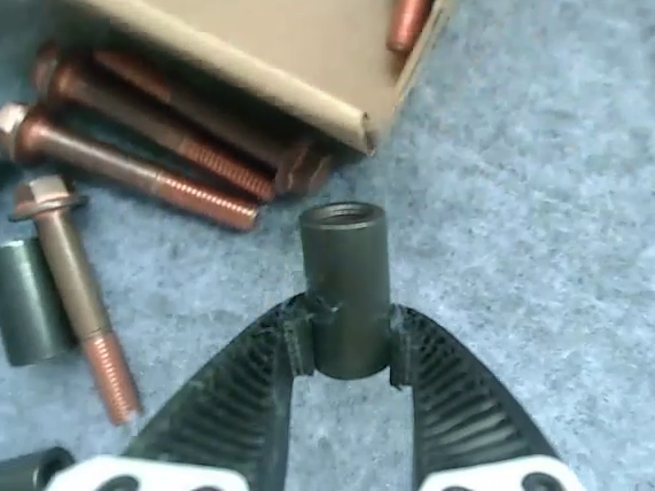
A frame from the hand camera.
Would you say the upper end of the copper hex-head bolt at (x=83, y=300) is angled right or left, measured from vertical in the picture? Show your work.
Ends: upper (x=36, y=178); lower (x=129, y=420)
Result: Left

